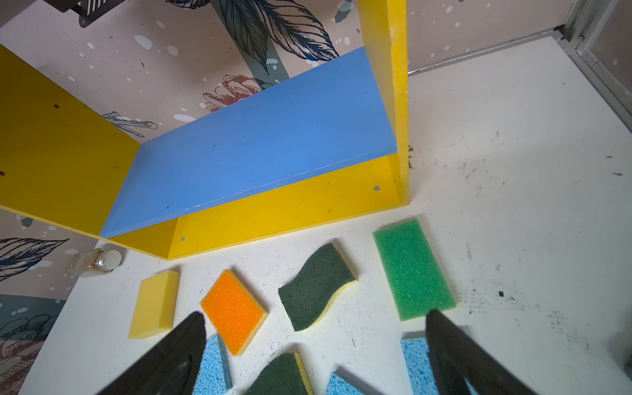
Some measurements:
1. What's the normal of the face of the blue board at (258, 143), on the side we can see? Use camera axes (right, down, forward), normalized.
x=-0.35, y=-0.47, z=-0.81
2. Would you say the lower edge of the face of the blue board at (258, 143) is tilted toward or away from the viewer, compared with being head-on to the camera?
Toward
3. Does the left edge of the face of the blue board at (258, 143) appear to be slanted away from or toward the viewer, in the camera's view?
Away
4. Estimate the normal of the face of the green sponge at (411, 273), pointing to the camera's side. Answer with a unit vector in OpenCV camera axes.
x=-0.35, y=-0.47, z=-0.81
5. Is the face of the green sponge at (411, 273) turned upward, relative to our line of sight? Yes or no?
Yes
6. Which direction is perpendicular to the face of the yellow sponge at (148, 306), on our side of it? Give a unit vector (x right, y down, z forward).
x=-0.33, y=-0.46, z=-0.82
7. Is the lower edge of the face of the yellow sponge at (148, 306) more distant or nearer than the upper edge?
Nearer
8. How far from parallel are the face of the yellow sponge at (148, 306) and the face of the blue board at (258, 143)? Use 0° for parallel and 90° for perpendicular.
2°
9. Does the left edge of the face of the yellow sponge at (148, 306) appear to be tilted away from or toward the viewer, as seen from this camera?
Away
